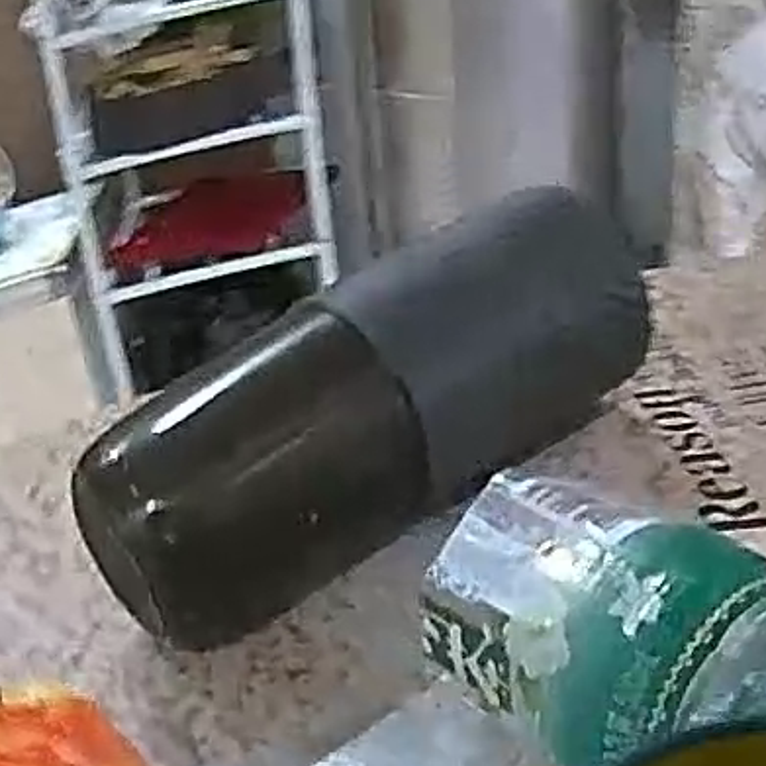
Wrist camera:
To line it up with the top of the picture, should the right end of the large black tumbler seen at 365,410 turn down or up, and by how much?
Turn it down by 33 deg
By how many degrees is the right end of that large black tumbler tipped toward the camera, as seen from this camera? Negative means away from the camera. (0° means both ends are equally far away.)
-24
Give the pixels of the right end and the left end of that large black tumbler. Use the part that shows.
633,251 and 113,590
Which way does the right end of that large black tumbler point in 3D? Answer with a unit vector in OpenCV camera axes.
[0.78, -0.48, 0.41]
